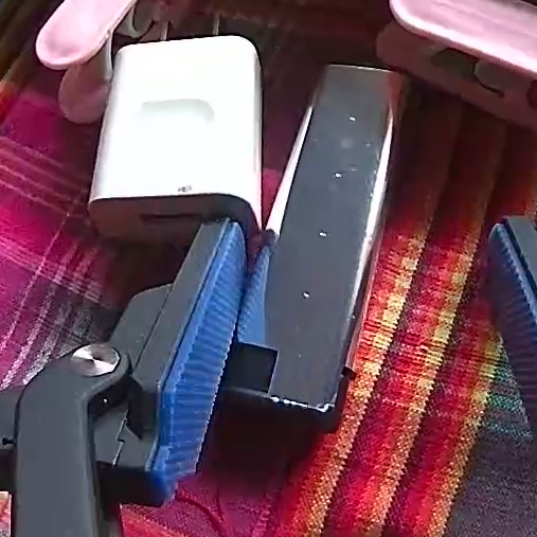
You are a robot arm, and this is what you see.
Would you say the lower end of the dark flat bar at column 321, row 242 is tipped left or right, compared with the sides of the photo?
left
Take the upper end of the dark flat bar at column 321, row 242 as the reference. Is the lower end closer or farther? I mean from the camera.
closer
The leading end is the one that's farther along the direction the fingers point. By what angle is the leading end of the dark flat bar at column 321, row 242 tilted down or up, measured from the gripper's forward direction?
up by 35°
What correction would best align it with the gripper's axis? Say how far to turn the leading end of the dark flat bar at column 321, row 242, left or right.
turn it left by 11°
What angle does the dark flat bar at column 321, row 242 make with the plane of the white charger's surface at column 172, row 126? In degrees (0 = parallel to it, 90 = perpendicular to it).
1°
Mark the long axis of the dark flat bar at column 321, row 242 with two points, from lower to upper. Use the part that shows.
column 284, row 420 and column 359, row 62
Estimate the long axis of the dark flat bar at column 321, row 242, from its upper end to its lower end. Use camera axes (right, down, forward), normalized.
(-0.23, 0.91, -0.35)
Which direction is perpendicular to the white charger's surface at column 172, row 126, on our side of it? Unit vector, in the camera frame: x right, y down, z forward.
(-0.13, -0.37, -0.92)
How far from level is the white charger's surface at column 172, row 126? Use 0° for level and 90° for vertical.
2°
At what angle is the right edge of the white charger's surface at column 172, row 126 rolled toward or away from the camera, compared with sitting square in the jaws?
toward by 1°
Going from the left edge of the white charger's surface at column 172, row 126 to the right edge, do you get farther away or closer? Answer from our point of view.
closer
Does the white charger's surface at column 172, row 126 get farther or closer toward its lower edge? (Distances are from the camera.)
closer
